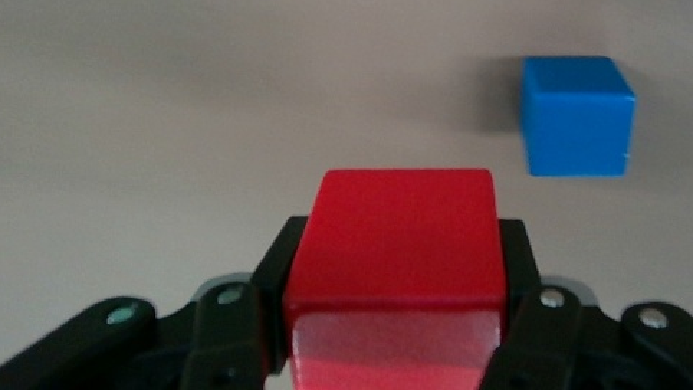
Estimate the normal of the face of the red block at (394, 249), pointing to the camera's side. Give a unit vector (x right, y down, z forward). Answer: (-0.08, -0.78, -0.62)
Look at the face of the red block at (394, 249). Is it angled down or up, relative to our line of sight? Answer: up
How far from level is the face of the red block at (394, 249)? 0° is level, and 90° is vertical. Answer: 88°
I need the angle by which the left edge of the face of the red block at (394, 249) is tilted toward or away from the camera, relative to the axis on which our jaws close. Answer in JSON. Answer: {"direction": "toward", "degrees": 1}
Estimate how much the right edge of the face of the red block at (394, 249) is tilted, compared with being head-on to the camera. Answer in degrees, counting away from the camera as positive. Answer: -3
